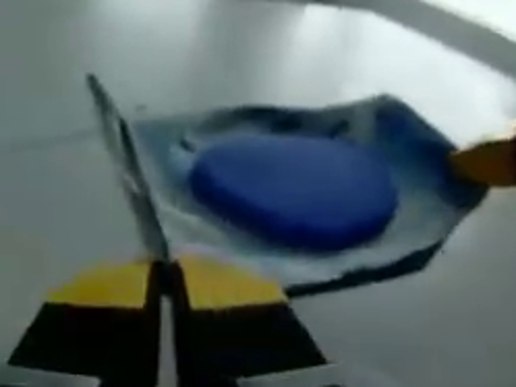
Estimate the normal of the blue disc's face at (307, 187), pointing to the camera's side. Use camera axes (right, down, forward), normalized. x=0.31, y=-0.77, z=-0.55
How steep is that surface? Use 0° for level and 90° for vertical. 1 degree.
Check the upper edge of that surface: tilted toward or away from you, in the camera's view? Away.
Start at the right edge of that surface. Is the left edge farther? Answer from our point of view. No.
